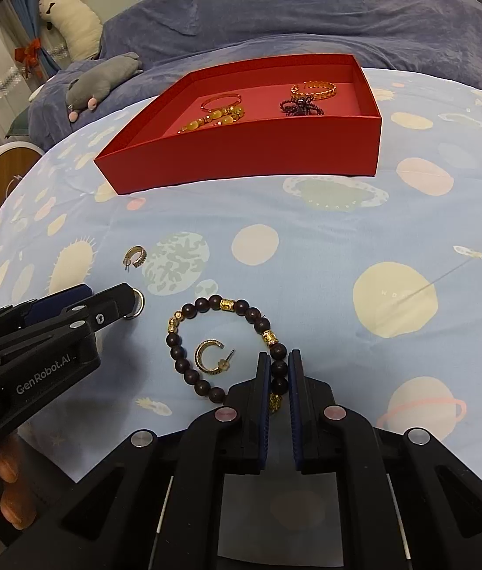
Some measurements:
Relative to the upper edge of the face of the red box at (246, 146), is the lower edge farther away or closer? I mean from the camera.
Farther away
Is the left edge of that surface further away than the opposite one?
Yes
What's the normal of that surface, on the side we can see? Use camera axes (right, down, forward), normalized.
[-0.19, 0.88, -0.44]
